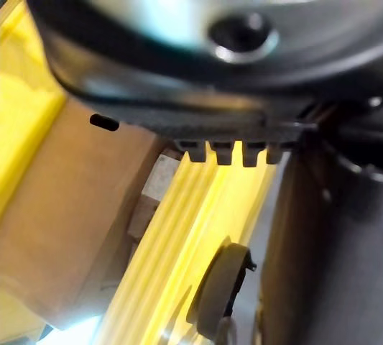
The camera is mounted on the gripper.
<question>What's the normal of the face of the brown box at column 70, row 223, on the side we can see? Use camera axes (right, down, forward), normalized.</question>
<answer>(-0.40, -0.22, -0.89)</answer>
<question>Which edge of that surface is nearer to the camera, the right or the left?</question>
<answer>right</answer>
